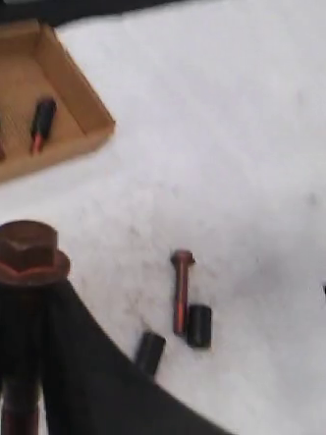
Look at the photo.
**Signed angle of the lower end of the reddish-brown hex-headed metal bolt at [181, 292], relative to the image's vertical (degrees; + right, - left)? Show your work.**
Ends: lower [179, 335]; upper [182, 250]
Result: -2

